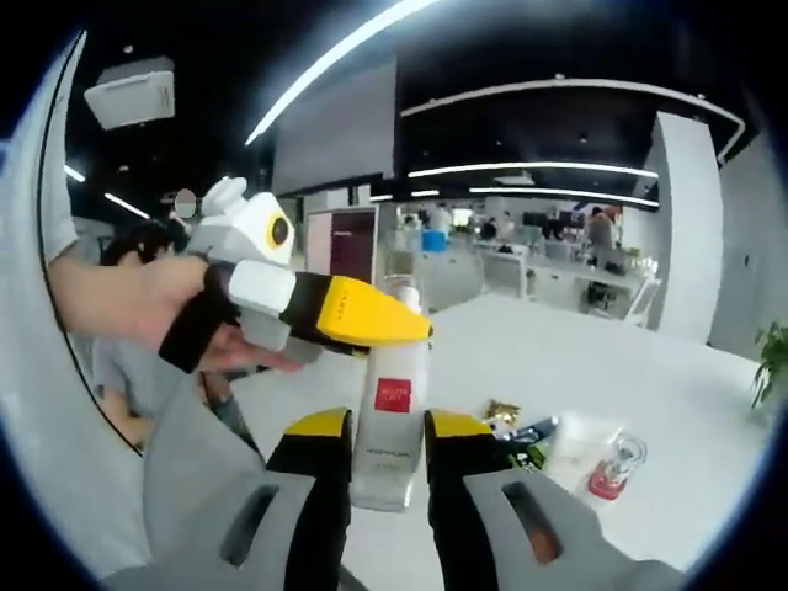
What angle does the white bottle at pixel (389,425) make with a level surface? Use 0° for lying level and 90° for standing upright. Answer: 46 degrees
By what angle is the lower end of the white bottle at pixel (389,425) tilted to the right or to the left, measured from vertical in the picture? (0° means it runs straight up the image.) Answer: left by 10 degrees
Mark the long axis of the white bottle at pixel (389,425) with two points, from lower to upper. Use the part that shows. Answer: (374,509) and (403,338)
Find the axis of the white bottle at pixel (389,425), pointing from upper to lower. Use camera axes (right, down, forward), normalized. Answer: [-0.15, 0.87, -0.48]
